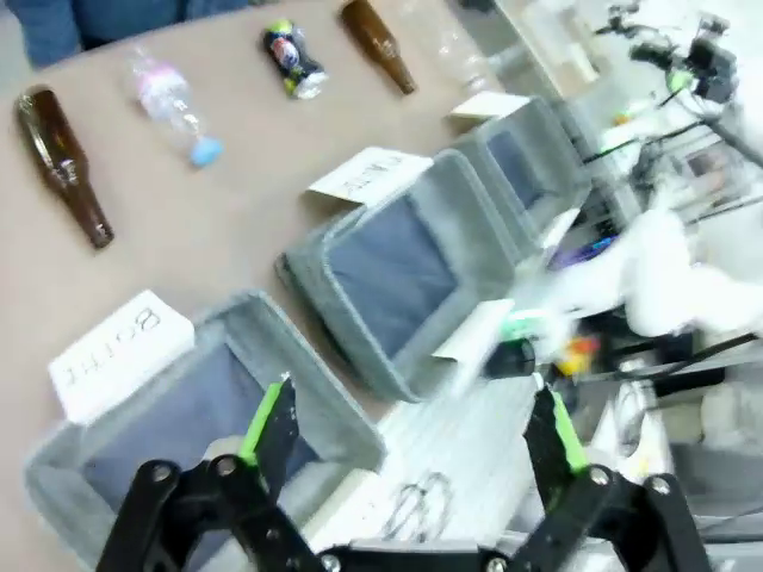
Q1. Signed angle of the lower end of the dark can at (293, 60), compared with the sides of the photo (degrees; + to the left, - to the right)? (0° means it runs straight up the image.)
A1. -28

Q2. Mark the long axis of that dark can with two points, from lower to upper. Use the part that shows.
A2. (312, 97) and (273, 23)

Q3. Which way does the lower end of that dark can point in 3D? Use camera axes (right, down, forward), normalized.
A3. [0.45, 0.86, 0.25]

